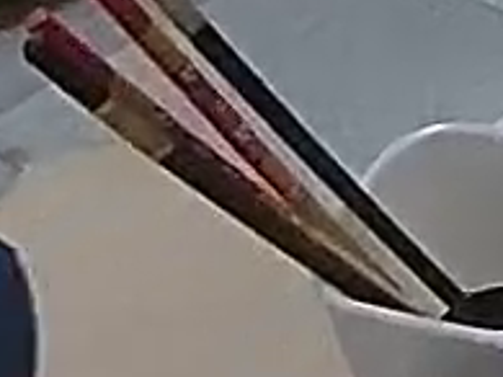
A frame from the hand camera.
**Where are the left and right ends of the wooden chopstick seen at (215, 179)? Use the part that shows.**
(27, 29) and (409, 321)

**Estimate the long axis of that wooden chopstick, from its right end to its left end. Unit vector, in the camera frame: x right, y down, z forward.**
[-0.65, -0.50, -0.57]

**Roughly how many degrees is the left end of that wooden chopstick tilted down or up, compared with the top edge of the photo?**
up by 37 degrees

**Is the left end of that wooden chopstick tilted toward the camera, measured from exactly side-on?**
yes

